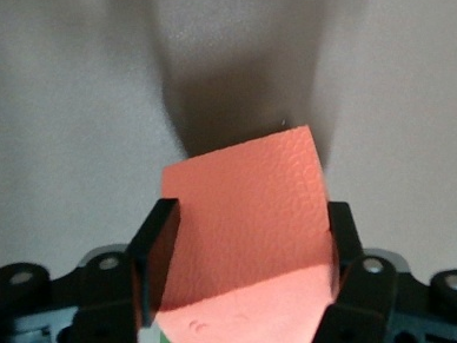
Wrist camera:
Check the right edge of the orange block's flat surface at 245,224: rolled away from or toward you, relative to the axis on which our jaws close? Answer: toward me
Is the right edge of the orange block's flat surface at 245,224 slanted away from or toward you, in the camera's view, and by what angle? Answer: toward me by 19°
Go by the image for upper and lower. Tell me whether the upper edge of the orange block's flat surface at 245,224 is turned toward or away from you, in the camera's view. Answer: away from me
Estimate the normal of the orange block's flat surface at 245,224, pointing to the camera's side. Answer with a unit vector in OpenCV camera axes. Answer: x=-0.31, y=-0.56, z=-0.77
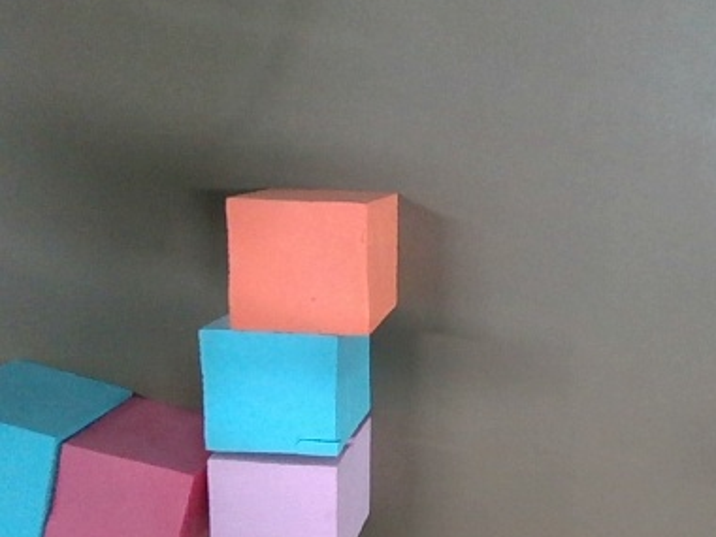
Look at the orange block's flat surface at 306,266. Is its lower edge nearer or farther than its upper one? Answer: farther
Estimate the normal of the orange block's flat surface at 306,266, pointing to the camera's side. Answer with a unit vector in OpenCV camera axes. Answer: x=-0.24, y=0.17, z=-0.96
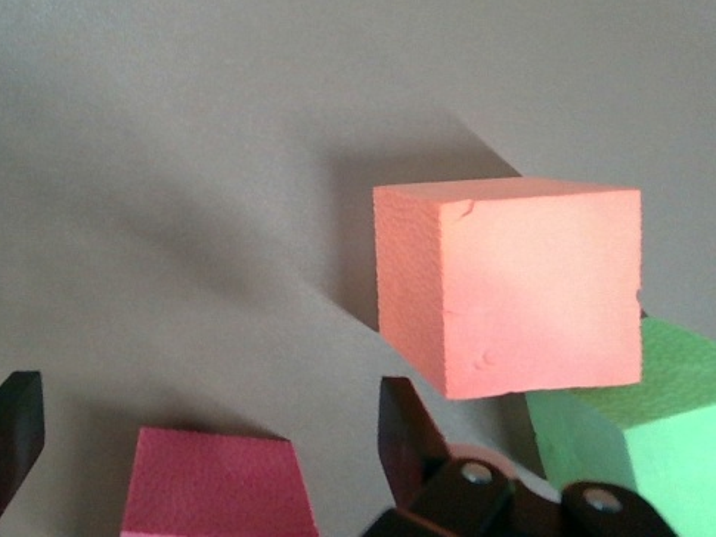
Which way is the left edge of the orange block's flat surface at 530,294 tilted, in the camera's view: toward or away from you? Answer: toward me
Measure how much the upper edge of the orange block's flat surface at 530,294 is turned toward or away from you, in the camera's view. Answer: toward me by 16°
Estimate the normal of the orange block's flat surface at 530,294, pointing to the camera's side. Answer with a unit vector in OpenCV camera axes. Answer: x=0.26, y=0.21, z=-0.94
